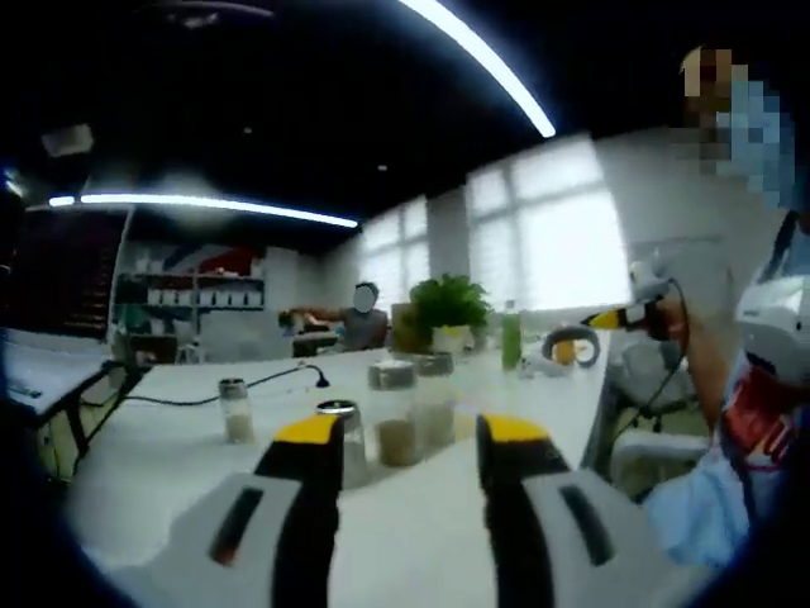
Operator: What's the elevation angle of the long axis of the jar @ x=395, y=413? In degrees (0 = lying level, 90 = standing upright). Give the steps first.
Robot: Ends: upper x=390, y=361; lower x=400, y=466
Axis, lower to upper (right, down, forward): (-0.08, -0.99, 0.08)
Up: (-0.04, -1.00, 0.05)
Result: 88°
